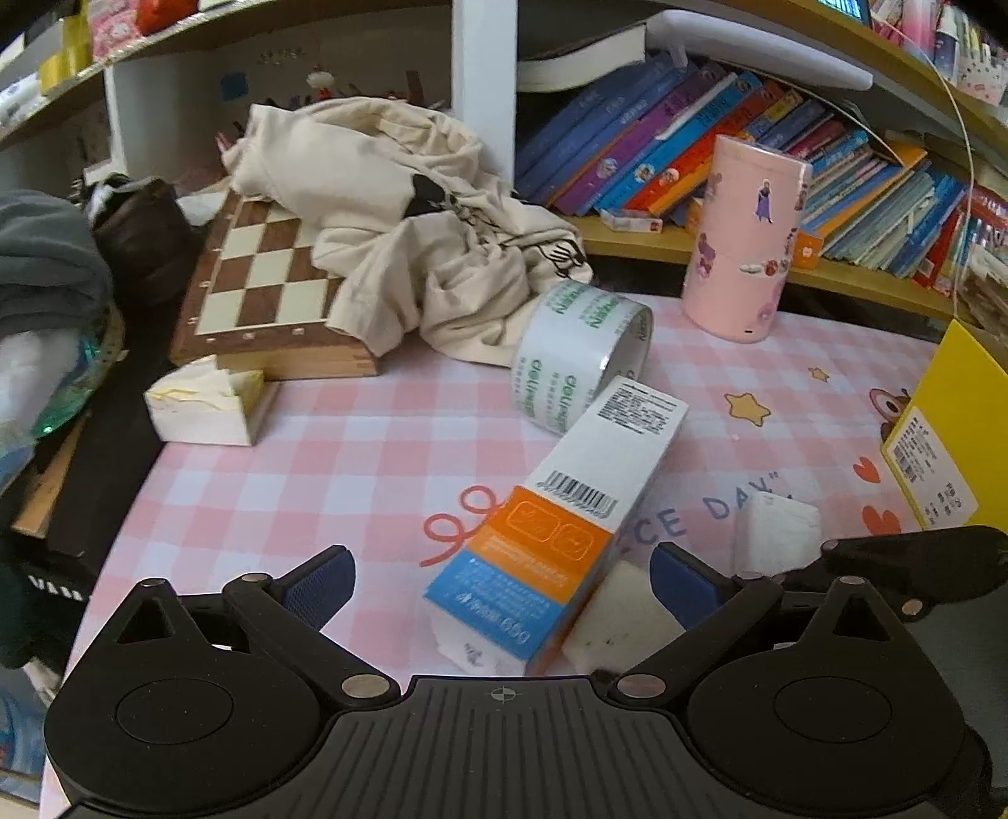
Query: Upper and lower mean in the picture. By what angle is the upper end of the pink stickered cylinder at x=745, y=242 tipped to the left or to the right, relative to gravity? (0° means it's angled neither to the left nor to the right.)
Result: 0°
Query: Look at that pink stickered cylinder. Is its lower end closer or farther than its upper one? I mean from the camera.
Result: farther
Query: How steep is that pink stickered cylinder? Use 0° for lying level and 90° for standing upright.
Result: 88°
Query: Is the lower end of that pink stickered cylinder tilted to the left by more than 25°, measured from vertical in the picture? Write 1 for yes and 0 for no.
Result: 0
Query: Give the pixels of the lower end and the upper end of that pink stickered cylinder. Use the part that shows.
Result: x=718, y=336 and x=767, y=147
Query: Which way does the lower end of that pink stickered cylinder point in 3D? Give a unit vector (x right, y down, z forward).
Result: x=-0.04, y=0.77, z=0.64
